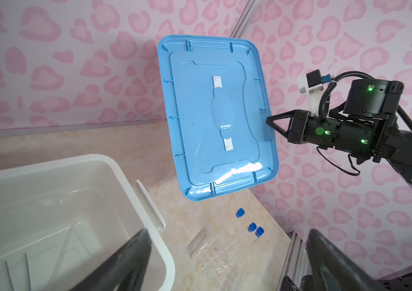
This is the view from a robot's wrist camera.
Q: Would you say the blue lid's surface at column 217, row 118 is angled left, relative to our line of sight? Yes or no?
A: no
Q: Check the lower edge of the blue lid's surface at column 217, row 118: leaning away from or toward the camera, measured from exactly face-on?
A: toward
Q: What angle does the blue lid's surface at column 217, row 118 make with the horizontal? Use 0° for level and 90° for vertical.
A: 41 degrees
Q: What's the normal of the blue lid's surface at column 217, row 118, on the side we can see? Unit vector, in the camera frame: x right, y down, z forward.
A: [0.28, -0.15, -0.95]
